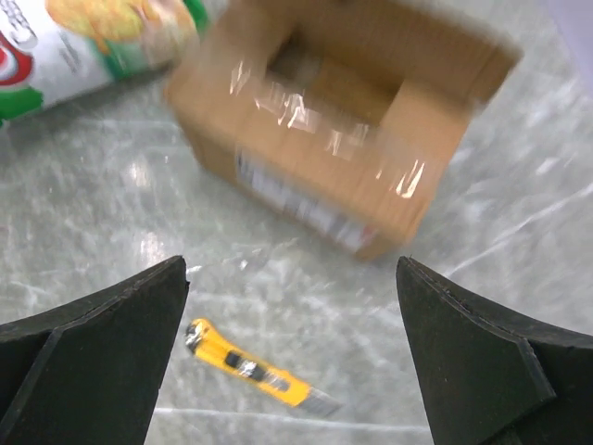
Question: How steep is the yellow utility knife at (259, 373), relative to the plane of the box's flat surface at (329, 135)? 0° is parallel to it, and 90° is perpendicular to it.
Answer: 0 deg

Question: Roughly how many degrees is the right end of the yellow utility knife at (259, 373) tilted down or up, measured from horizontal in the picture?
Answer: 28 deg down

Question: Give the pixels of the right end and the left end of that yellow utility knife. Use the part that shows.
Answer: (337, 413) and (184, 333)

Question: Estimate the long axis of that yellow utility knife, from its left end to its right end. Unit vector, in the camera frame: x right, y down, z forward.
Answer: x=0.89, y=0.46, z=-0.03

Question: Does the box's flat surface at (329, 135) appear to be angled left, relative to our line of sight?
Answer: no

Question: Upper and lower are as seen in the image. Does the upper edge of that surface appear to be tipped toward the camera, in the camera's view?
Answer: no

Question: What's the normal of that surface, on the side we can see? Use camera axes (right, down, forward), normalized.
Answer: x=0.07, y=-0.21, z=-0.97

